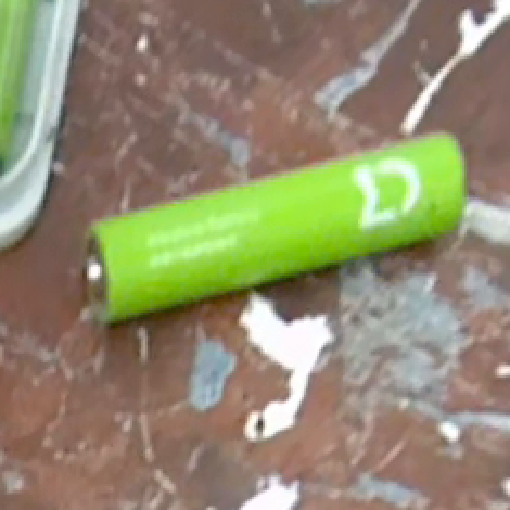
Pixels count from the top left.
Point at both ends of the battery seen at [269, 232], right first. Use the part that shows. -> [464, 180] and [89, 279]
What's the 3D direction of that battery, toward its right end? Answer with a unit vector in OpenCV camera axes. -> (0.93, -0.17, 0.34)
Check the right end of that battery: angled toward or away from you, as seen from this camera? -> away from me
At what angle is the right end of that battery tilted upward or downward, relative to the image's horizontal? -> 15° upward
